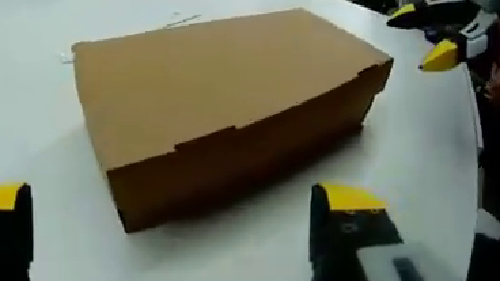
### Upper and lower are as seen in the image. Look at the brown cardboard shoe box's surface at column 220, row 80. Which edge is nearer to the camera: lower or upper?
lower

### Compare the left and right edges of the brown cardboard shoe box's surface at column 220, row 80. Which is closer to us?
left

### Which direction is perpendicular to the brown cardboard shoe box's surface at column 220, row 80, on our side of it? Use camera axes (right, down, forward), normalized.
[0.17, -0.68, -0.71]

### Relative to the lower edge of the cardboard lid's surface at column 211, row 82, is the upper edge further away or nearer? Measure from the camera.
further away

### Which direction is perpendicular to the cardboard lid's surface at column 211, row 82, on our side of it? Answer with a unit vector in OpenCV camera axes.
[0.17, -0.68, -0.71]

